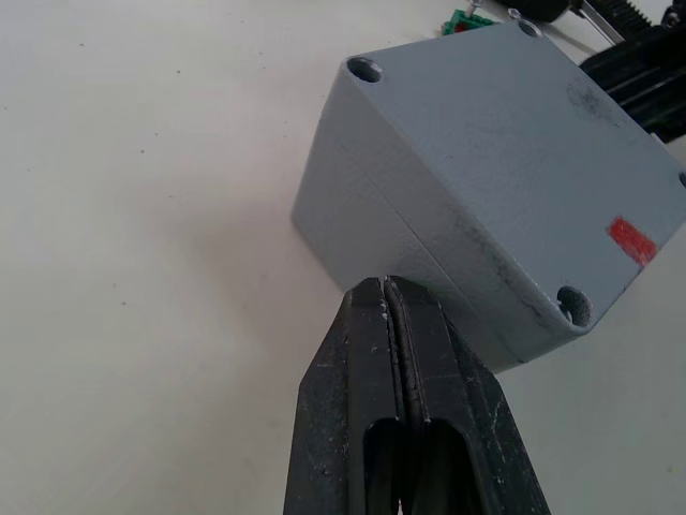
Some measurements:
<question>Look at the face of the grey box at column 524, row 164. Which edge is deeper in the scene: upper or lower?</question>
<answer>Upper</answer>
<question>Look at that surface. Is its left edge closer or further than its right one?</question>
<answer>Closer</answer>
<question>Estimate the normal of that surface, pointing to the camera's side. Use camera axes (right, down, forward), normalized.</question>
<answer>(0.31, -0.44, -0.84)</answer>
